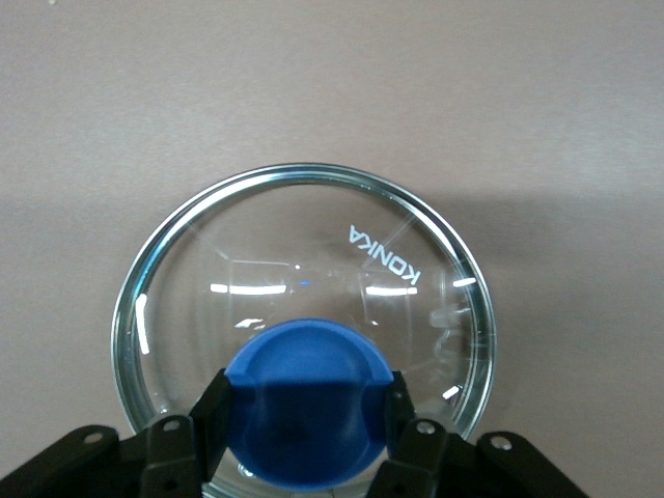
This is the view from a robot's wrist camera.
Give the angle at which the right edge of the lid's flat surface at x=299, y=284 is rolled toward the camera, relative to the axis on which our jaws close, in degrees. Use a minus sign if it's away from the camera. 1
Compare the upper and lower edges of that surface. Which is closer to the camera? The upper edge.
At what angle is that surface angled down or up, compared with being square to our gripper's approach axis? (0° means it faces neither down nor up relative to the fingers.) Down by 2 deg.
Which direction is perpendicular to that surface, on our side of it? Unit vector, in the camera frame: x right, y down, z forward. (-0.02, 0.12, -0.99)
